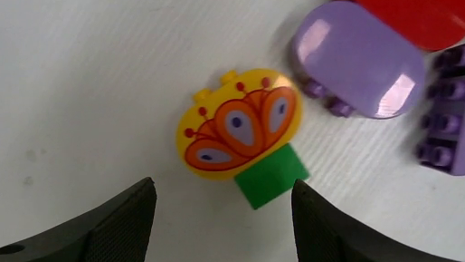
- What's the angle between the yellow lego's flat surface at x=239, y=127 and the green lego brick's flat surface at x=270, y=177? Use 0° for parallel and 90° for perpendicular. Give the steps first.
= Normal (right, down, forward): x=-0.06, y=0.04, z=-1.00
Other normal: x=-0.05, y=0.06, z=-1.00
Result: 1°
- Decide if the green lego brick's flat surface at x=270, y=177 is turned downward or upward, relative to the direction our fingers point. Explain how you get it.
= Normal (right, down, forward): x=-0.05, y=0.06, z=-1.00
Fingers: x=0.01, y=-0.75, z=0.67
Result: up
